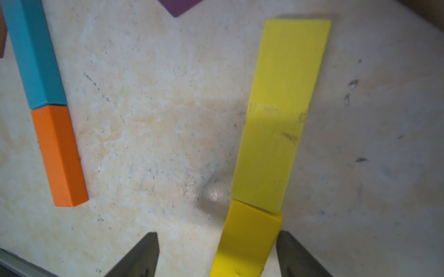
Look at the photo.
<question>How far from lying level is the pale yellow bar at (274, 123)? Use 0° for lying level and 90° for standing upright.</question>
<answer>2°</answer>
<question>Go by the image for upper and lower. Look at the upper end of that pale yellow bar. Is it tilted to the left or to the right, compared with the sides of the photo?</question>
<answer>to the right</answer>
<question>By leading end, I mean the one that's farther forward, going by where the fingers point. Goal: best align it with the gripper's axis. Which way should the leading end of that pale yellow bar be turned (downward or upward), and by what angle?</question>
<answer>turn it downward by 75°</answer>
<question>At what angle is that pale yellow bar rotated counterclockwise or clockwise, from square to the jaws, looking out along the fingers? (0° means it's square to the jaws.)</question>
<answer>clockwise by 10°</answer>
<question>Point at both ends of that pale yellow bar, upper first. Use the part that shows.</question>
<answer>(298, 19) and (255, 206)</answer>
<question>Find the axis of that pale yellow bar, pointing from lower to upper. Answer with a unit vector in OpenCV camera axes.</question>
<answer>x=0.18, y=-0.97, z=-0.14</answer>
